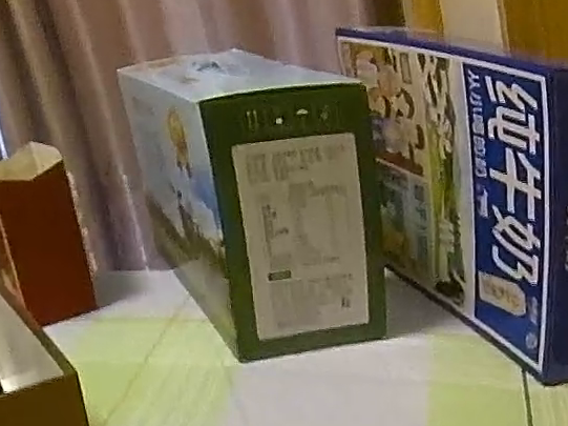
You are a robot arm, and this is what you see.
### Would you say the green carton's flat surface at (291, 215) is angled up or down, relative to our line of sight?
Down

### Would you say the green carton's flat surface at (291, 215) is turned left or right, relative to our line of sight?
Right

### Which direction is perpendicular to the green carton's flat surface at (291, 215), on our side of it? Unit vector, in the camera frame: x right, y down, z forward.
(0.34, 0.27, -0.90)

